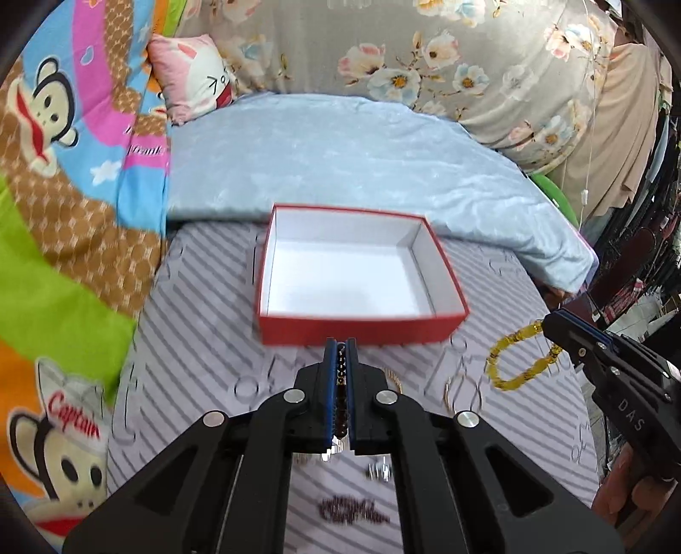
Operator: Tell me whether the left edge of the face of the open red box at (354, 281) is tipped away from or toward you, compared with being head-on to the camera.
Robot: Toward me.
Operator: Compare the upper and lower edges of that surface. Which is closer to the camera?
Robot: The lower edge.
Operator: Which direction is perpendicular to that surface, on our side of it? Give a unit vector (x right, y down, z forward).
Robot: x=0.15, y=-0.64, z=-0.75
